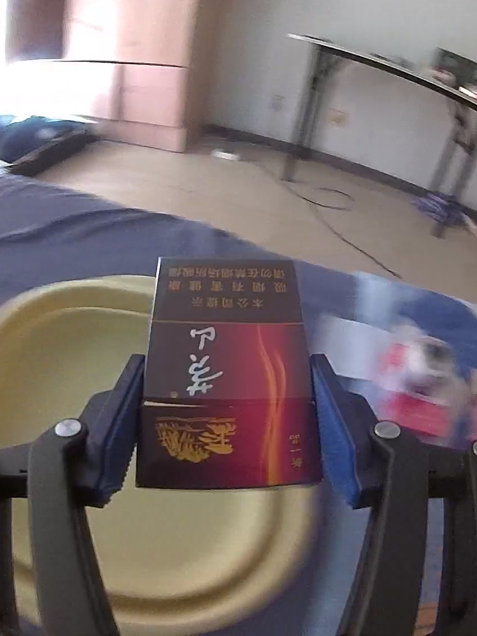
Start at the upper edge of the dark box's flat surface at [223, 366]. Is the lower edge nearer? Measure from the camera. yes
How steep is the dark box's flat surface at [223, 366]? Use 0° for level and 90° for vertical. 8°
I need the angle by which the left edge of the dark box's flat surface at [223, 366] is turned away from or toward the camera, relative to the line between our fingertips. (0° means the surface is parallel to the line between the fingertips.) toward the camera by 1°
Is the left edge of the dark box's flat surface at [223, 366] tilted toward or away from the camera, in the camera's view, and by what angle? toward the camera by 2°
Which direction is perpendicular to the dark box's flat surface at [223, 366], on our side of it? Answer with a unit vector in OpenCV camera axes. x=0.07, y=-0.49, z=-0.87
